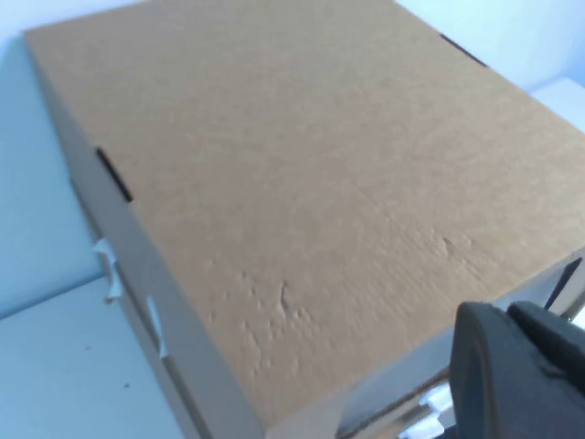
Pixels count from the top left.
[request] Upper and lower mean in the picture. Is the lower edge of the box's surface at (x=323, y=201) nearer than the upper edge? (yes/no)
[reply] Yes.
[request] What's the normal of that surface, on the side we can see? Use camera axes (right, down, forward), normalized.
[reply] [0.06, -0.65, -0.76]
